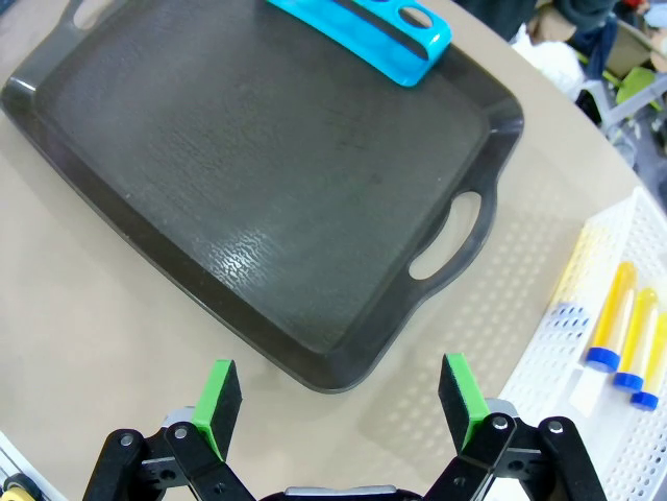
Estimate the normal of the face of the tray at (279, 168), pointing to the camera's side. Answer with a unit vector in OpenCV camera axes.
x=0.14, y=-0.16, z=-0.98
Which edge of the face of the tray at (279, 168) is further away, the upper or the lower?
the upper edge
